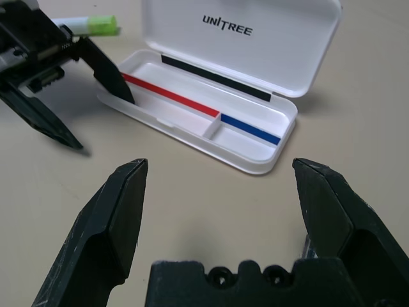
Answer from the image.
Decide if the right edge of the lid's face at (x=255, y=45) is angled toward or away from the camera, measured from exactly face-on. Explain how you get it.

Normal (right, down, forward): [-0.51, 0.55, -0.66]
Result: Toward.

